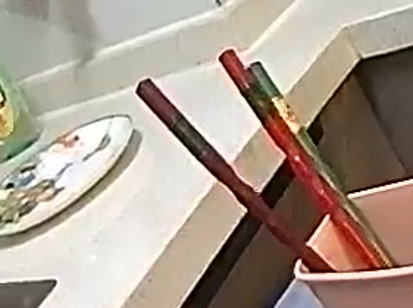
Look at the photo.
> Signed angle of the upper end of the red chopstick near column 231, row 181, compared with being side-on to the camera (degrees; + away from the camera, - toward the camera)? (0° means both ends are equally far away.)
-6
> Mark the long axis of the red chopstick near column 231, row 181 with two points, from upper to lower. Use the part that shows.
column 139, row 82 and column 328, row 275
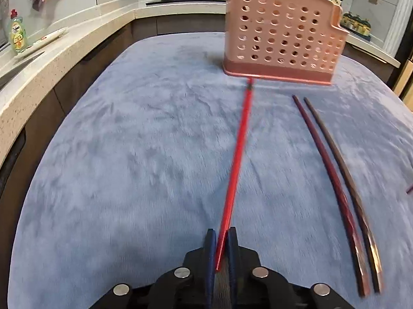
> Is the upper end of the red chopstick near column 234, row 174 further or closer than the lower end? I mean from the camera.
Further
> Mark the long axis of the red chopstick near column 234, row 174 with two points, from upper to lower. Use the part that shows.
column 251, row 77 and column 215, row 270
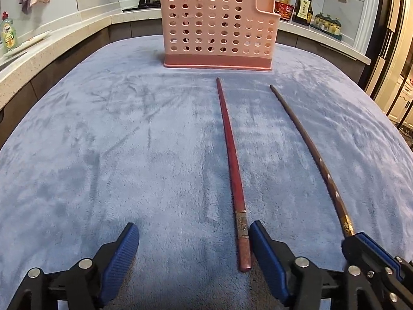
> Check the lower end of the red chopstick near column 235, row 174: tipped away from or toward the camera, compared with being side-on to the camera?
Toward
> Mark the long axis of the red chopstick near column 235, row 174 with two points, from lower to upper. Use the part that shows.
column 245, row 272 and column 217, row 78
